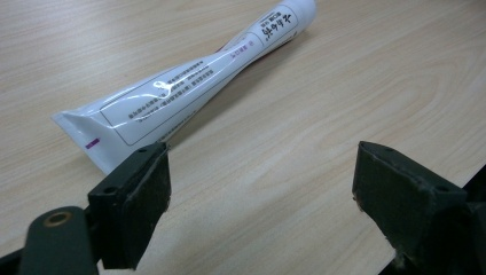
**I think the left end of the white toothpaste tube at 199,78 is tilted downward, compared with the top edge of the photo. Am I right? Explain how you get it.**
Ends: left 83,154; right 315,3
Result: yes

